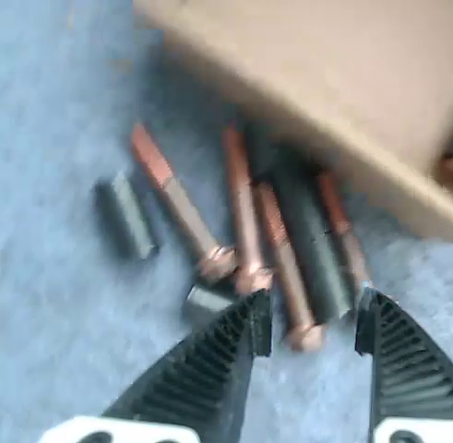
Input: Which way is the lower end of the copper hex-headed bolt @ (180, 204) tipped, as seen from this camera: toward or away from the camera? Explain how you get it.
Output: Ends: lower (225, 276); upper (131, 127)
Axis, upper to lower (right, down, forward): [0.52, 0.84, -0.13]
Result: Toward the camera.
